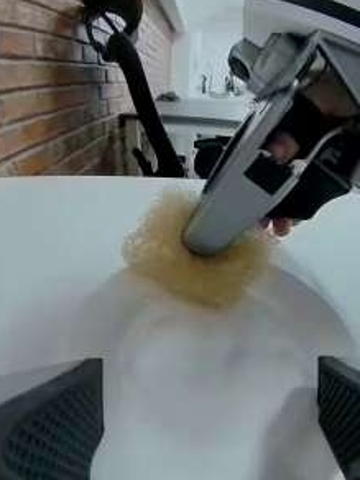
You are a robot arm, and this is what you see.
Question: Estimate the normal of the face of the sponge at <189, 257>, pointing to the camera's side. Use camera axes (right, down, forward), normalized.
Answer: x=0.00, y=-0.04, z=-1.00

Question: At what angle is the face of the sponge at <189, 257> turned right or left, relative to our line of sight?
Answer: right by 2°

